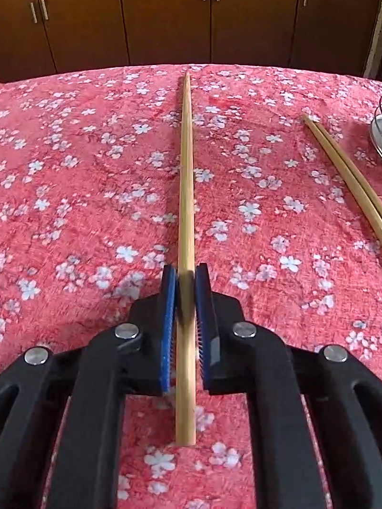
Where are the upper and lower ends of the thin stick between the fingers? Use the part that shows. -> 186,72 and 186,446
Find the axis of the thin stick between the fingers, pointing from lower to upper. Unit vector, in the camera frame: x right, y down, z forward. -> [-0.01, -0.88, 0.47]
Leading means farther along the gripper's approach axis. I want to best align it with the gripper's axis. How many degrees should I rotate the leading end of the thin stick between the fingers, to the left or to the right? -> 0 degrees
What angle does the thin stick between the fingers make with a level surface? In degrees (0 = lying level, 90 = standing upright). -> 0 degrees
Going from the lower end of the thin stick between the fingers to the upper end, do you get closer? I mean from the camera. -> no
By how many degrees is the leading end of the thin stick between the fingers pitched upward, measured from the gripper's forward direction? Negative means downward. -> 36
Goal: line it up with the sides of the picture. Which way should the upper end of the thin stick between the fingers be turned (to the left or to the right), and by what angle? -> 0 degrees
